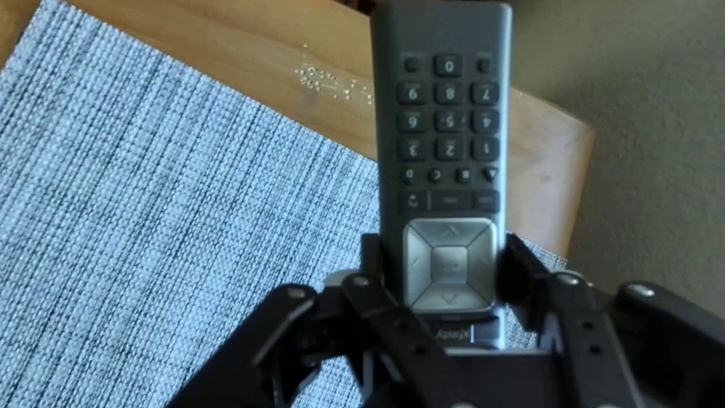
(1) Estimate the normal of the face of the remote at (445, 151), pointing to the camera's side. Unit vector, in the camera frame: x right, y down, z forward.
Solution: [0.00, 0.05, -1.00]
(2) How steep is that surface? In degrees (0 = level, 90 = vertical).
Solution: 18°
